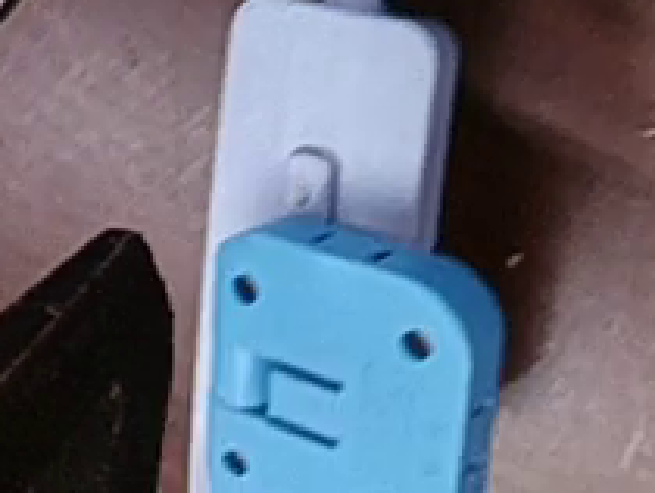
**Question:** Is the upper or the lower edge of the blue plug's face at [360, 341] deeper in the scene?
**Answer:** lower

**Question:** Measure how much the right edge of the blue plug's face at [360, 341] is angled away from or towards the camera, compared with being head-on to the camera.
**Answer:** towards by 31 degrees

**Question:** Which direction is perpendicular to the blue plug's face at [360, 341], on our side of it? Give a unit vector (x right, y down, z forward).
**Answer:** [-0.51, 0.26, -0.82]

